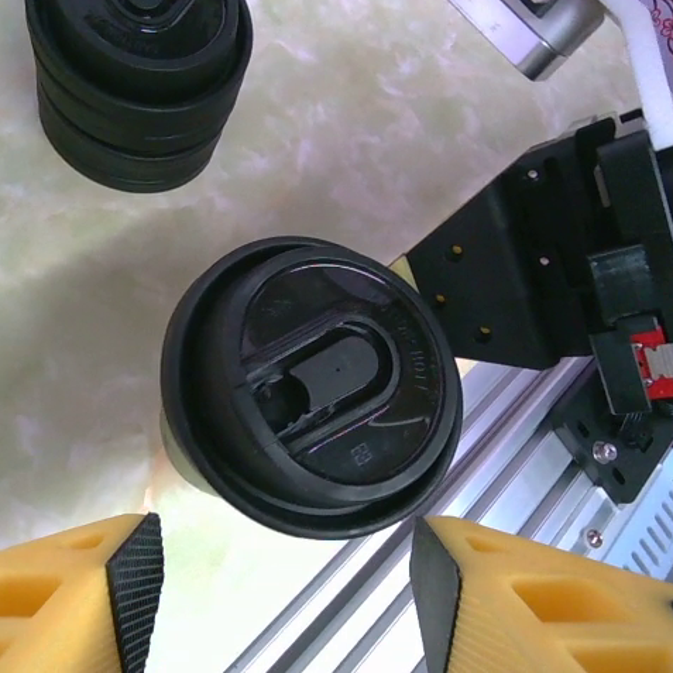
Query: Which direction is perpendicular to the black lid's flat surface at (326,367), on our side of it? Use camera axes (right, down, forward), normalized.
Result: x=0.43, y=-0.31, z=-0.85
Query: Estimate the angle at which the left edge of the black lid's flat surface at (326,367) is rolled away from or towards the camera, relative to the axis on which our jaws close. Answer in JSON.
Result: {"direction": "towards", "degrees": 21}
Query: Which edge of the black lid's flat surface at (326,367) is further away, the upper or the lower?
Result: upper
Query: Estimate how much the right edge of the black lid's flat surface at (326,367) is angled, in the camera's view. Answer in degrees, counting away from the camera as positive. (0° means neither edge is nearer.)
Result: 26
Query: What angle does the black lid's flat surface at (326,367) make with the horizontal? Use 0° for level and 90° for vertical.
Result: 2 degrees
